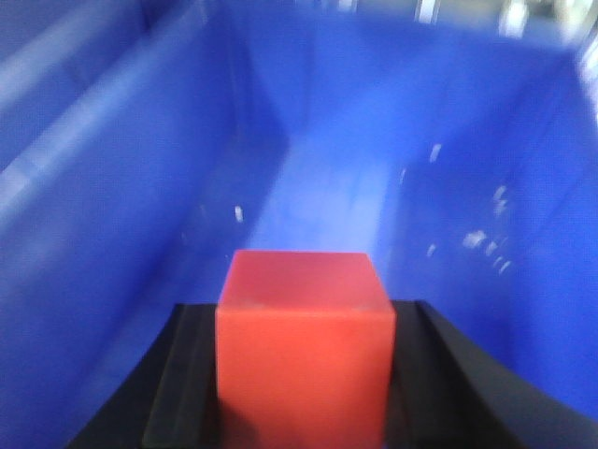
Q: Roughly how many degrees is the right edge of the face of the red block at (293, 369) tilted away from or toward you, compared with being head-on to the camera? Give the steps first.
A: Normal (right, down, forward): [0.06, 0.26, -0.96]
Result: 3 degrees away.
